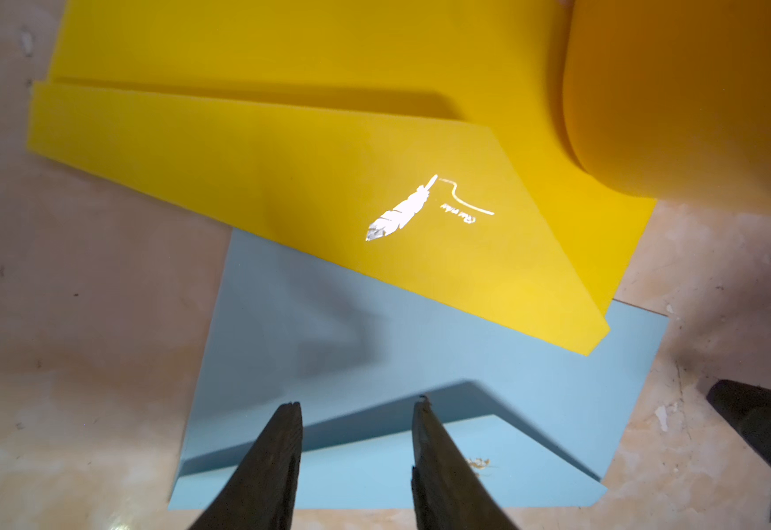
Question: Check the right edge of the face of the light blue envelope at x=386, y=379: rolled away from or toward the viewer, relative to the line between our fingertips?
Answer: Away

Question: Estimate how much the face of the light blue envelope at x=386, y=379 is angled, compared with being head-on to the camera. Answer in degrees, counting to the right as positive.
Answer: 25

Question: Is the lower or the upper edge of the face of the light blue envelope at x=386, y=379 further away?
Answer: Lower

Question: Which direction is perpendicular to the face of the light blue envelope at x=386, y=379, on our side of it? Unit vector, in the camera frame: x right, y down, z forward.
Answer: x=0.37, y=0.23, z=-0.90

